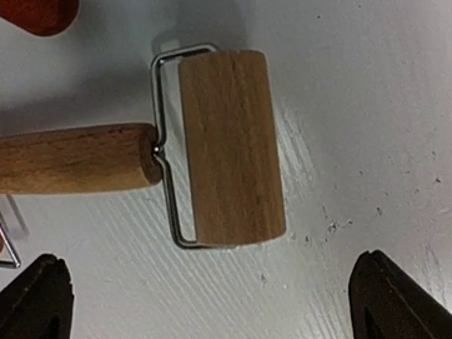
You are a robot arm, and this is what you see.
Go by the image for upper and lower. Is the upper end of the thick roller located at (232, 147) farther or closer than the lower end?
Closer.
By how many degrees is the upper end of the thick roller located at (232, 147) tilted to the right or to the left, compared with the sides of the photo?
Left by 6°.
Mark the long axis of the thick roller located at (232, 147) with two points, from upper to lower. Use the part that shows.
(223, 51) and (241, 244)
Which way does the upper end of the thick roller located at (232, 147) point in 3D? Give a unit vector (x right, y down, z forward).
x=-0.10, y=-0.97, z=-0.21
